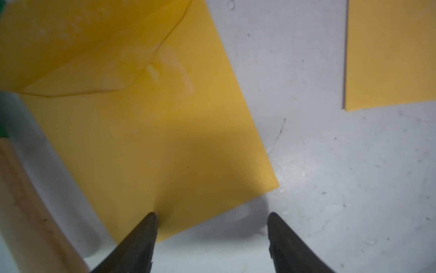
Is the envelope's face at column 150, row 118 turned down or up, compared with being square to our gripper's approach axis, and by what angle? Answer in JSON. {"direction": "up", "degrees": 16}
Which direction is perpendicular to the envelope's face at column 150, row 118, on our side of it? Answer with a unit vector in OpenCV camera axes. (0.04, 0.21, -0.98)
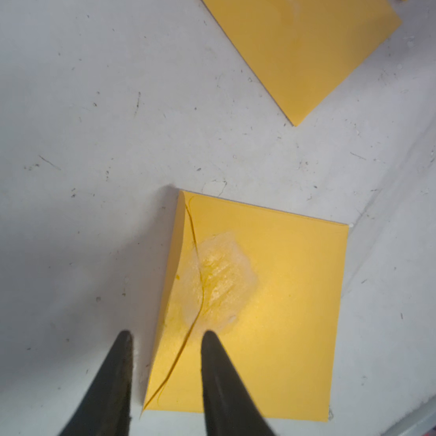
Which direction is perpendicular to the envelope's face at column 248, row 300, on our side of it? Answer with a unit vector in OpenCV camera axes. (0.35, 0.04, -0.93)
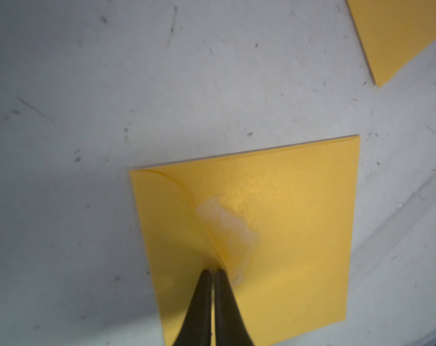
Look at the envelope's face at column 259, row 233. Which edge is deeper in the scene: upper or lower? lower
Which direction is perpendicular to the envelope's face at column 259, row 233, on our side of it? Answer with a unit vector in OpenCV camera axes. (0.20, 0.26, -0.94)
